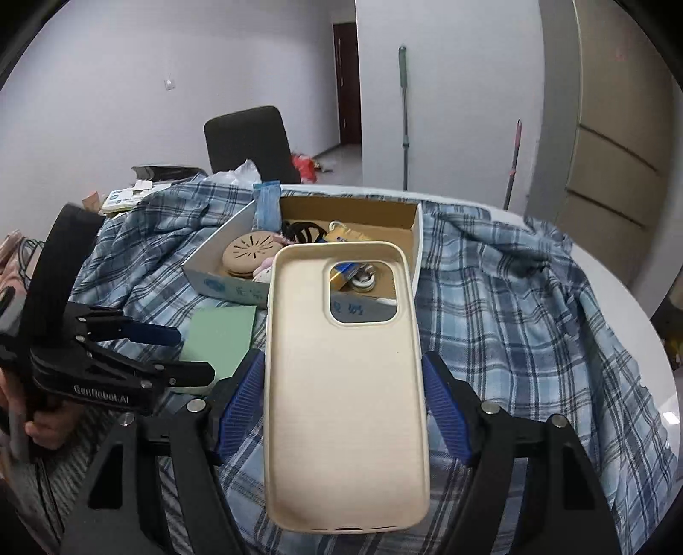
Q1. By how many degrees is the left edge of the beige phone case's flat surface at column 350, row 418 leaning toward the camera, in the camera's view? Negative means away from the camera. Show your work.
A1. Normal (right, down, forward): [-0.04, -0.59, -0.80]
Result: 0

